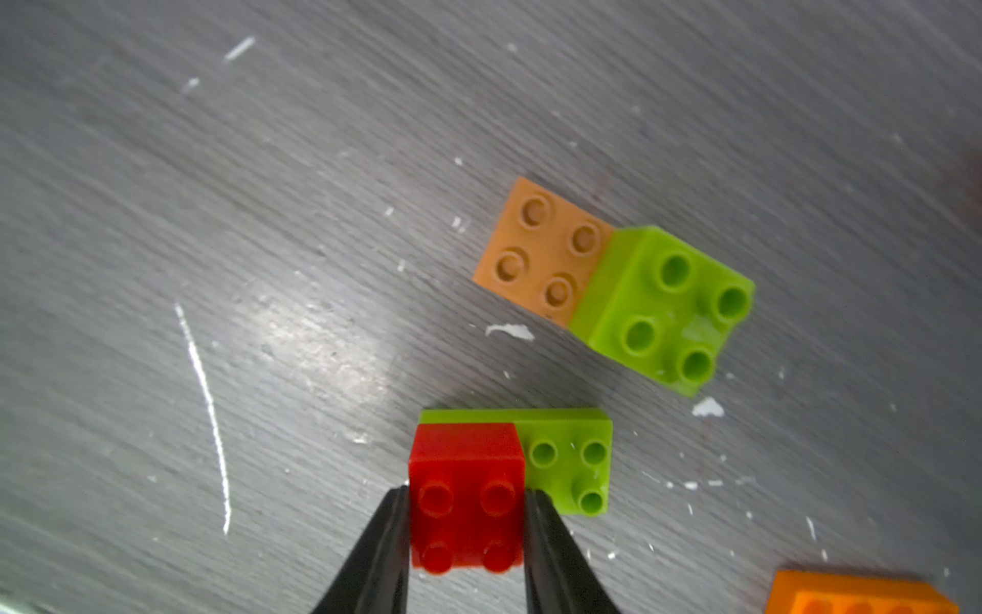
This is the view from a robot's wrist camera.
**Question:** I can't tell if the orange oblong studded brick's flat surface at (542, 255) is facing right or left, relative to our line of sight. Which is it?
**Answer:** right

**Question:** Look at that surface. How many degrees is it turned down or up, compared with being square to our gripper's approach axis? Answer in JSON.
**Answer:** {"direction": "up", "degrees": 18}

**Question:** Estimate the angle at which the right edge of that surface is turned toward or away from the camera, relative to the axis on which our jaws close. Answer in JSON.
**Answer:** {"direction": "away", "degrees": 4}

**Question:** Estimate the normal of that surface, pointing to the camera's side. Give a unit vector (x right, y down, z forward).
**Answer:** x=0.10, y=0.14, z=-0.99

